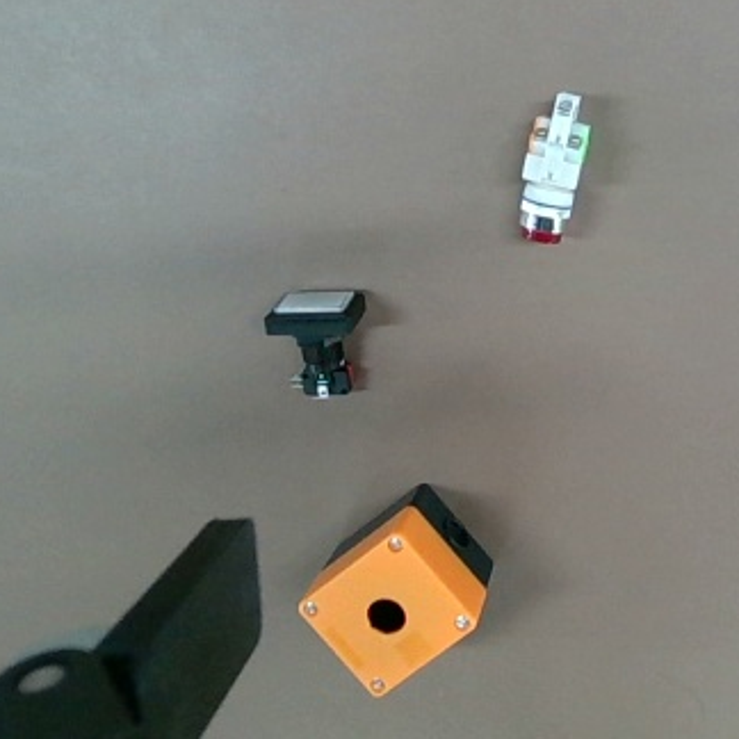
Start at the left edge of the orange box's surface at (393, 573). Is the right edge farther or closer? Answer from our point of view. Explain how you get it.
Normal (right, down, forward): x=-0.30, y=0.30, z=-0.91
Result: Closer.
